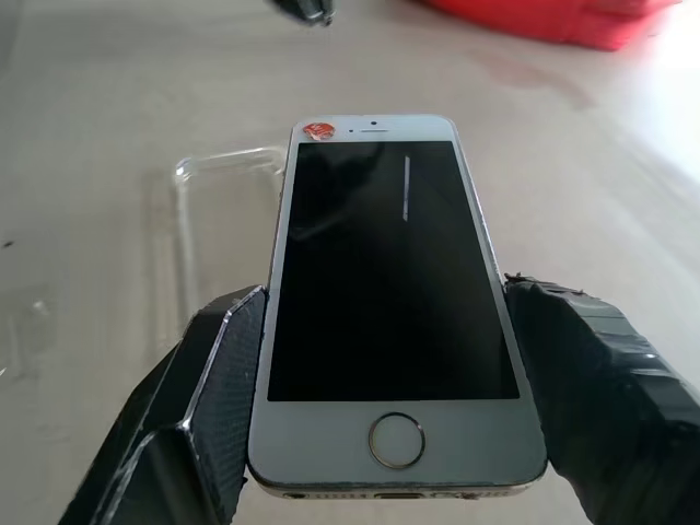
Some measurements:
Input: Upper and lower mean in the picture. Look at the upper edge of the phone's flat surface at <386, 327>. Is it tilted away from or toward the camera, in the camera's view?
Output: Away.
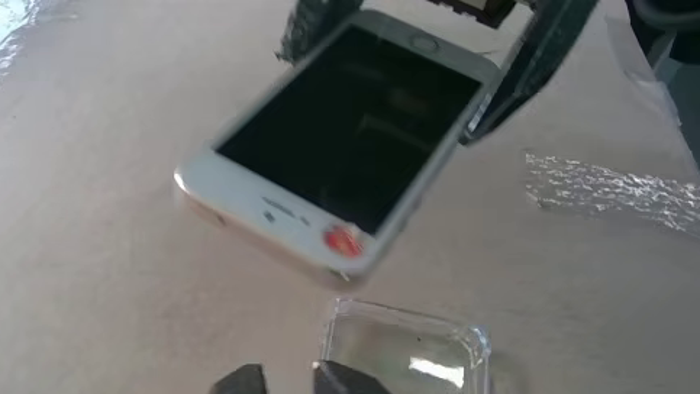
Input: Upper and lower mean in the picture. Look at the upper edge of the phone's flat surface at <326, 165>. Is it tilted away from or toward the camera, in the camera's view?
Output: Away.
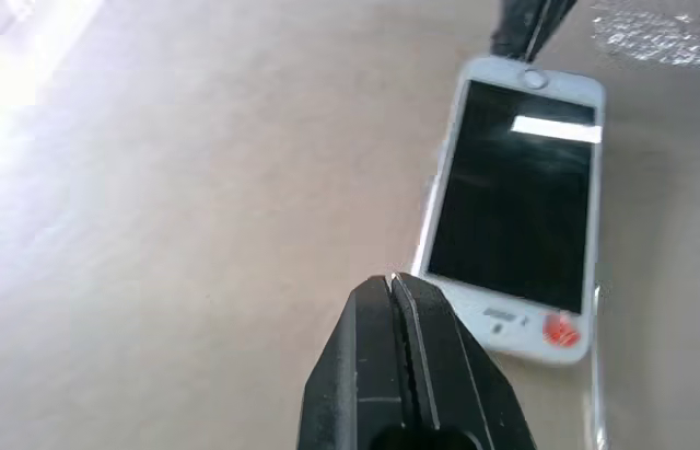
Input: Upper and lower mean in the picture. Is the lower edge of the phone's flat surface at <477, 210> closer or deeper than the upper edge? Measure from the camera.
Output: Closer.
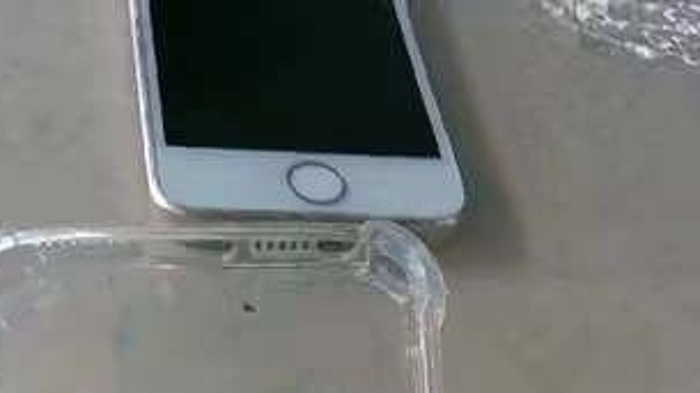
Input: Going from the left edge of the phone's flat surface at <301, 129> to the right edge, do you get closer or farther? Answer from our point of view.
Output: Farther.
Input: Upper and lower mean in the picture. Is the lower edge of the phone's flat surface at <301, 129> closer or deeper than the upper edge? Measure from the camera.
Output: Closer.
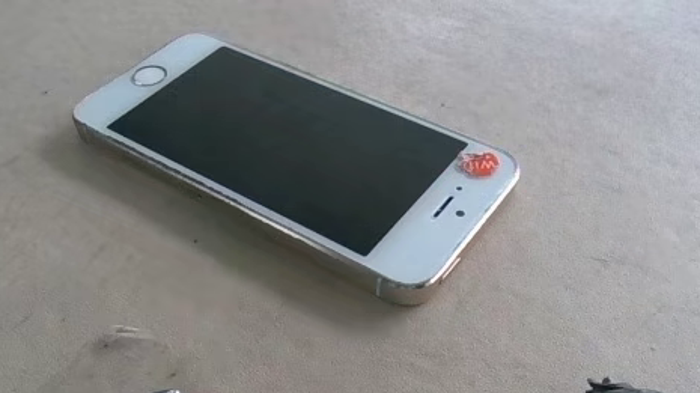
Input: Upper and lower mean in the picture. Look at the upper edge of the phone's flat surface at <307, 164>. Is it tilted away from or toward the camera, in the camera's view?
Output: Away.
